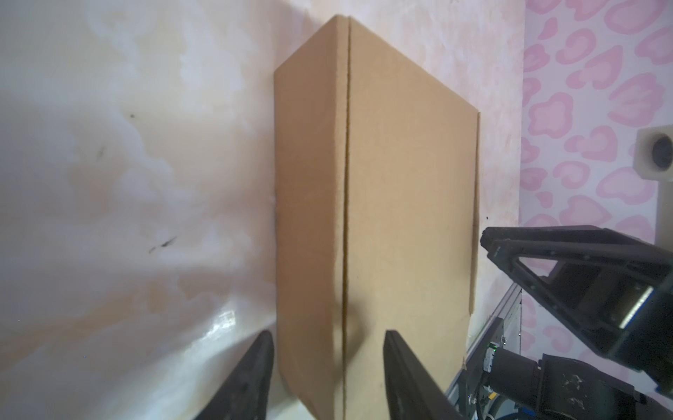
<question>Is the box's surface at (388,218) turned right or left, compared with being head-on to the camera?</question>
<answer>right</answer>
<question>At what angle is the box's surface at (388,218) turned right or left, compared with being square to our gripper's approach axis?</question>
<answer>42° right</answer>
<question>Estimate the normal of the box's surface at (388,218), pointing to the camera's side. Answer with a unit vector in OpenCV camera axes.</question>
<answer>[0.68, 0.06, -0.73]</answer>
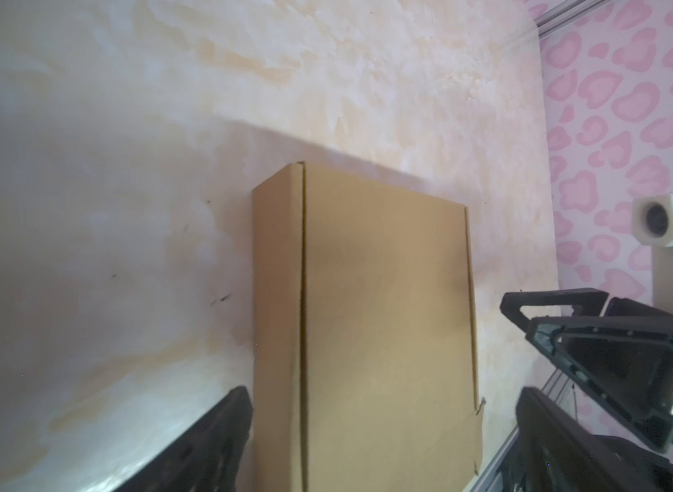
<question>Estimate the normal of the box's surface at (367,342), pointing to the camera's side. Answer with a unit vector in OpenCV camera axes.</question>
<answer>[0.57, -0.06, -0.82]</answer>
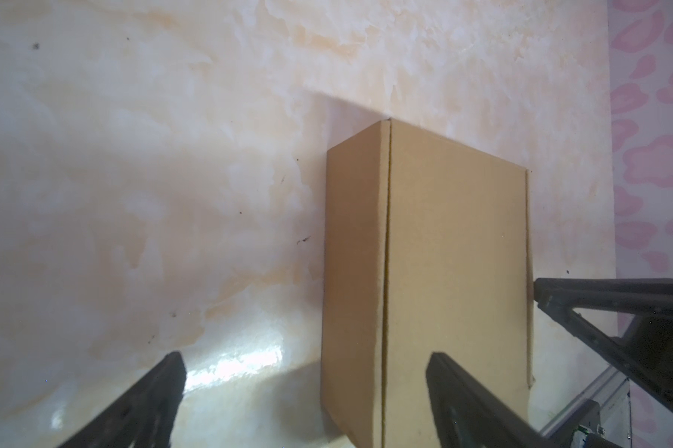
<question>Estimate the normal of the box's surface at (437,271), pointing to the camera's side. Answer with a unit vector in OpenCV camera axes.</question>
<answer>[0.57, -0.01, -0.82]</answer>
